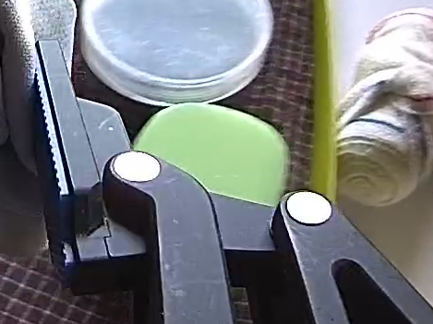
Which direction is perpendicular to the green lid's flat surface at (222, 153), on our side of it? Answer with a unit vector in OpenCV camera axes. [0.15, -0.48, -0.87]
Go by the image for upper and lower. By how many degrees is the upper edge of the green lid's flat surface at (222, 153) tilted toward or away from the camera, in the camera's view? Away from the camera by 30 degrees.
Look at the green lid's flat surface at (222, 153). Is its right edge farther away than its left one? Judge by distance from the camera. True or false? True.
